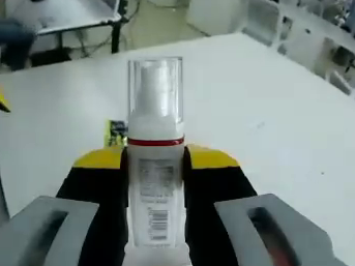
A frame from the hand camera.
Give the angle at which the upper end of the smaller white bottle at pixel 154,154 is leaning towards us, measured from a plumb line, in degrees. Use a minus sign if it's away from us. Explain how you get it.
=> Ends: upper 152,58; lower 157,247
Axis, lower to upper (right, down, forward): (-0.01, -0.95, -0.30)
Up: (0.21, -0.66, -0.72)
Result: -29
